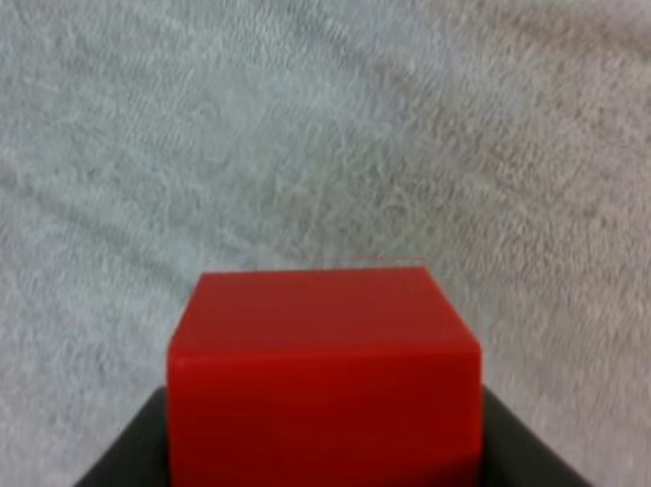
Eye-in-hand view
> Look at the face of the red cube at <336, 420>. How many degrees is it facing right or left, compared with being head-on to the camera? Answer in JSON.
{"direction": "right", "degrees": 10}
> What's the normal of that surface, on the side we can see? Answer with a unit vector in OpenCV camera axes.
[0.15, 0.04, -0.99]
